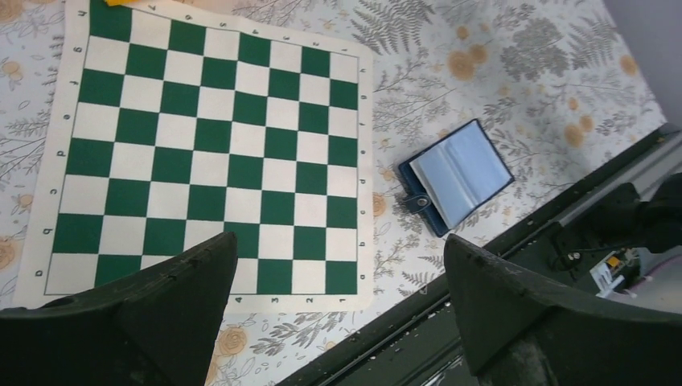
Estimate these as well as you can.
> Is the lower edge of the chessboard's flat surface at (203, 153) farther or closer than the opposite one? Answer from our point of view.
Closer
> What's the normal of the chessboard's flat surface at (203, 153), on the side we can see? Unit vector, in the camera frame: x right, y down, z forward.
x=0.30, y=-0.18, z=-0.94
